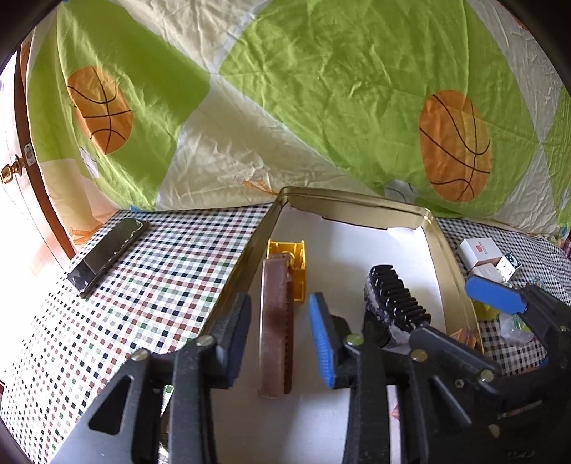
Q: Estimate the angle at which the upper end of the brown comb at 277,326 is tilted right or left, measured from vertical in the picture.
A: right by 1 degree
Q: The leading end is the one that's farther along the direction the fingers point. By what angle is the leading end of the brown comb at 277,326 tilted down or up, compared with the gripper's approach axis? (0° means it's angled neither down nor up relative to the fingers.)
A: up by 52 degrees
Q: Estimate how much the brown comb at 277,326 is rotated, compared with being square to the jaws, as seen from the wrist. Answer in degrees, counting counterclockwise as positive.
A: -1
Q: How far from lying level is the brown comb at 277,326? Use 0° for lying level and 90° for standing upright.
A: 26 degrees
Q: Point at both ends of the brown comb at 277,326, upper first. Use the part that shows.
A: 279,253 and 275,398
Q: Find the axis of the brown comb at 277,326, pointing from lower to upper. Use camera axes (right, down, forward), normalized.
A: x=0.01, y=-0.90, z=0.44
